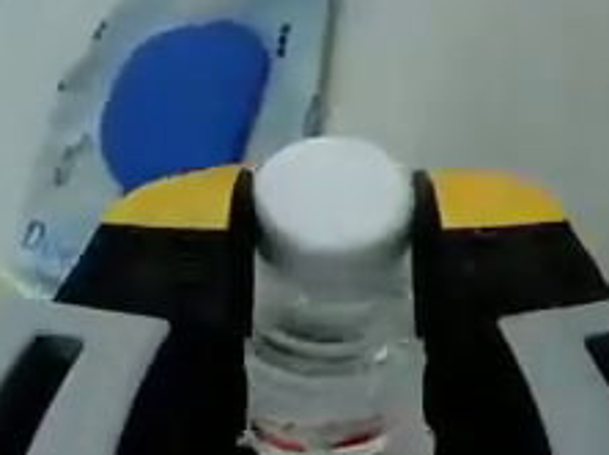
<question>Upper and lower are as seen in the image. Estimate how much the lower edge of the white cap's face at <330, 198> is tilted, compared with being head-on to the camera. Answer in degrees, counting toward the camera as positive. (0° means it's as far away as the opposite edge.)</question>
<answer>36</answer>
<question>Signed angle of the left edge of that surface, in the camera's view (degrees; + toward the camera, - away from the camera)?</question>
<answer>-3</answer>
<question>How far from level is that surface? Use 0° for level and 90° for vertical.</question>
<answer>26 deg</answer>
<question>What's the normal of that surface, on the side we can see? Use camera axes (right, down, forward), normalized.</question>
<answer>x=-0.07, y=-0.54, z=-0.84</answer>
